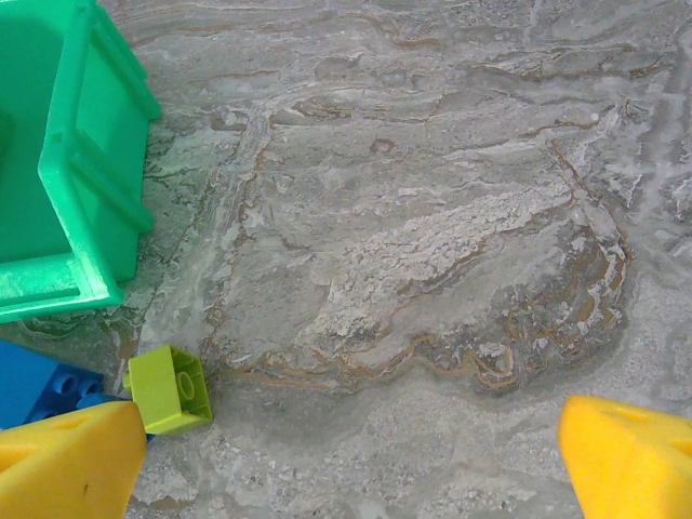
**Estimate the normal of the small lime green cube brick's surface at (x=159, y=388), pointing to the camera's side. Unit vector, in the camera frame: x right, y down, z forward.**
(-0.13, -0.42, -0.90)

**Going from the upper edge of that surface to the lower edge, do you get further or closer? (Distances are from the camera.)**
closer

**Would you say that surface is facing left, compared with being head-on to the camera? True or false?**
true

